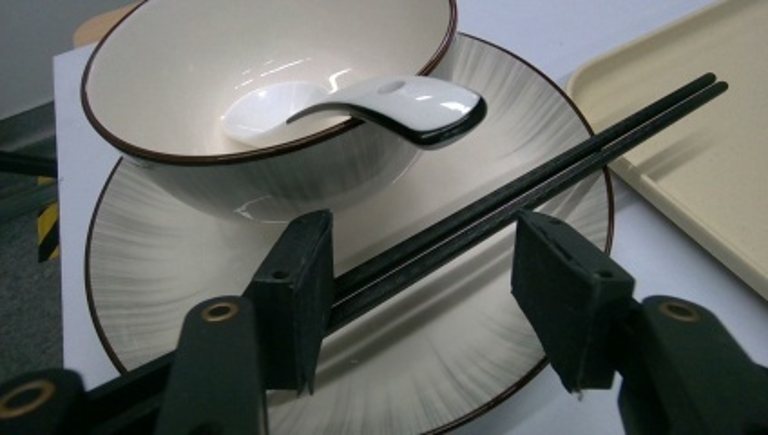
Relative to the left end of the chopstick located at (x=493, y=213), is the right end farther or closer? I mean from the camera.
Farther.
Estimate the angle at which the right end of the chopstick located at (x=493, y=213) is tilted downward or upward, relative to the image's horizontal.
Up by 30 degrees.
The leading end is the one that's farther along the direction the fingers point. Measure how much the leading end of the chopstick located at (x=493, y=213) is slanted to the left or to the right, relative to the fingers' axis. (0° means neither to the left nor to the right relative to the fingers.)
Right by 59 degrees.
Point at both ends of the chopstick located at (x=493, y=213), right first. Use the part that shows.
(x=722, y=79) and (x=317, y=316)
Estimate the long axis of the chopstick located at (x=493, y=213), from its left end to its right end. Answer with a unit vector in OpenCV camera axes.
[0.82, -0.42, 0.38]
